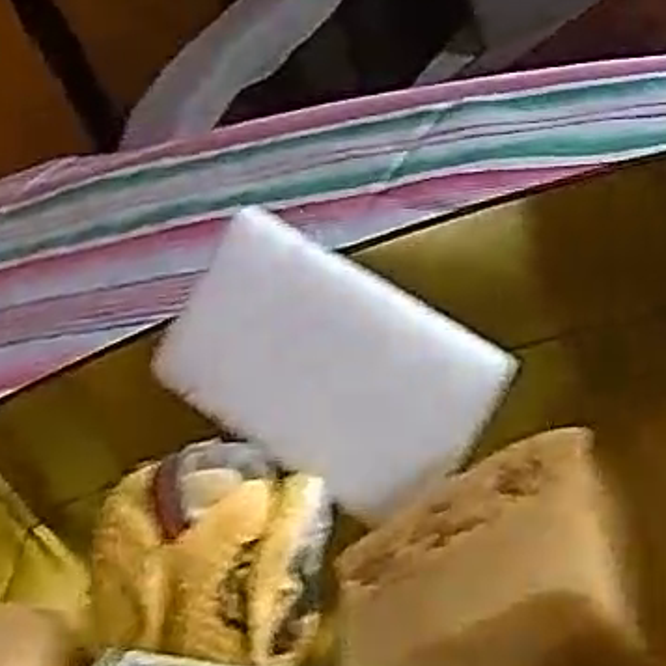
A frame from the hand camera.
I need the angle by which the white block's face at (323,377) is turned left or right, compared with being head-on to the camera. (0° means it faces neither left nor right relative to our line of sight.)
Left by 24°.
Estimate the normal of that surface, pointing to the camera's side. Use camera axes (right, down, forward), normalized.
x=-0.39, y=-0.15, z=-0.91
